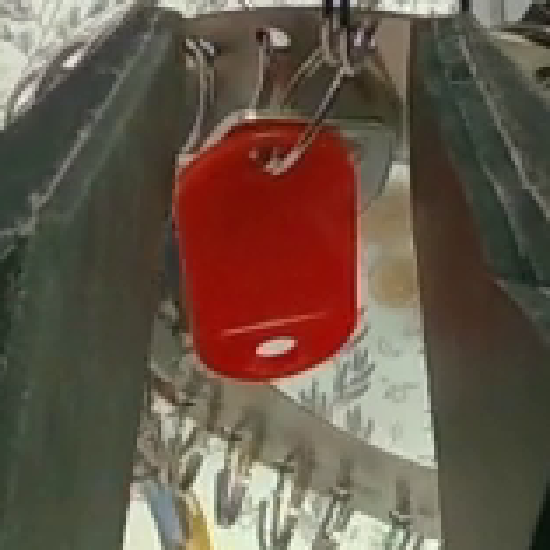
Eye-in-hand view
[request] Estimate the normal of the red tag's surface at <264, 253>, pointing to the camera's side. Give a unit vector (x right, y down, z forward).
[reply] [0.07, 0.43, -0.90]
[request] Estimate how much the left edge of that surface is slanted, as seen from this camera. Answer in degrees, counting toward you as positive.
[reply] 4
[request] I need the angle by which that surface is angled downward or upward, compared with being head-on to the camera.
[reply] down by 25°
